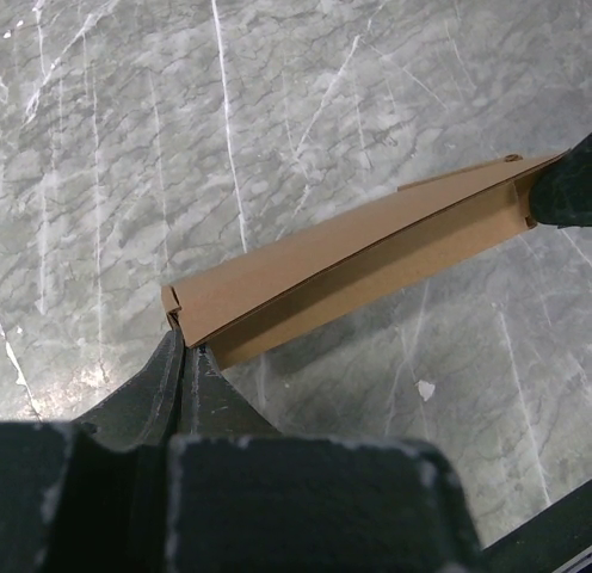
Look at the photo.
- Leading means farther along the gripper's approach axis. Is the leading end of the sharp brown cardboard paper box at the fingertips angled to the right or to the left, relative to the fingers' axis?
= right
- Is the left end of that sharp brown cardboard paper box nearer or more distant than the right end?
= nearer
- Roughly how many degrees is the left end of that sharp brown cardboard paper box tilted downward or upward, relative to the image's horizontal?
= 24° down
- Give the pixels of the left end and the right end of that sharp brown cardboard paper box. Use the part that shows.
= (x=178, y=342) and (x=567, y=165)
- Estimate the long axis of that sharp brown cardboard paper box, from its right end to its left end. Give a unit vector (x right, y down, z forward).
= (-0.88, 0.40, -0.26)
